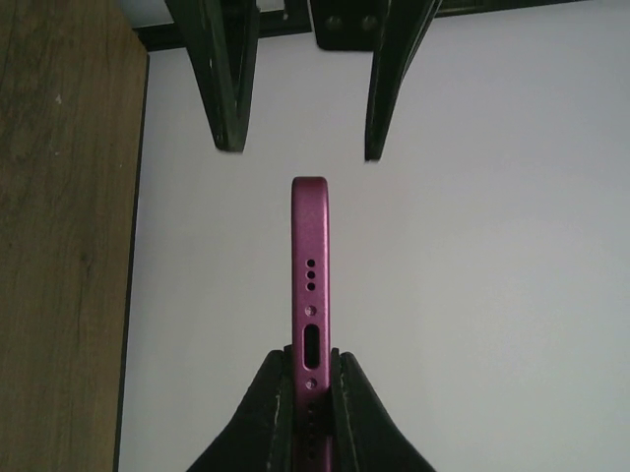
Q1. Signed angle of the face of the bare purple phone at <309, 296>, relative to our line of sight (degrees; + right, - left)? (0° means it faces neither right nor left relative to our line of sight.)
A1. -2

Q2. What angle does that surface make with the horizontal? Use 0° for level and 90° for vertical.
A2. 87°.

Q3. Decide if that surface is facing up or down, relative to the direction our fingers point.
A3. Up.

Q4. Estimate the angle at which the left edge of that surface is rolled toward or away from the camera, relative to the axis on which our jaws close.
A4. Away by 1°.

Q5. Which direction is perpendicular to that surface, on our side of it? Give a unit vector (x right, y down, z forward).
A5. (-0.02, -0.09, -1.00)

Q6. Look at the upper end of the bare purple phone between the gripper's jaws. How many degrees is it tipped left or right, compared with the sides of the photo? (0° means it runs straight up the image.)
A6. 0°.

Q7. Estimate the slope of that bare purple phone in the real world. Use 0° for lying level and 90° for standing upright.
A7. 4°.

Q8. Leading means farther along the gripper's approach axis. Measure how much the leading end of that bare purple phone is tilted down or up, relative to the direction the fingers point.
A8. Up by 60°.

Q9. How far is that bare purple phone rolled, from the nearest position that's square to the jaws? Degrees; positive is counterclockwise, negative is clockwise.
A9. 0

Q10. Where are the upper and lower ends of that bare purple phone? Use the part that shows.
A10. <310, 177> and <311, 471>

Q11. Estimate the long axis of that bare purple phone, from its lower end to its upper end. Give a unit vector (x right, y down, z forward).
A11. (0.00, -1.00, 0.09)

